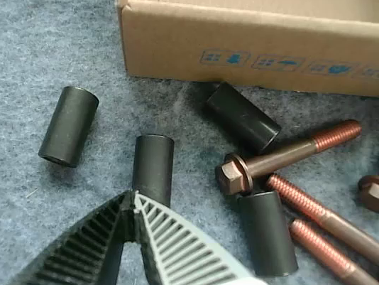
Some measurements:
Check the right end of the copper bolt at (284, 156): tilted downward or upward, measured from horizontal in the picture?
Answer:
Up.
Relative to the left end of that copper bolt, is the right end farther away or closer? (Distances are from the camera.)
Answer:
Farther away.
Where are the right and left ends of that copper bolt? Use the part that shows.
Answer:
(360, 126) and (218, 182)
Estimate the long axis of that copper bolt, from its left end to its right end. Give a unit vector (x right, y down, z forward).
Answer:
(0.89, -0.32, 0.32)
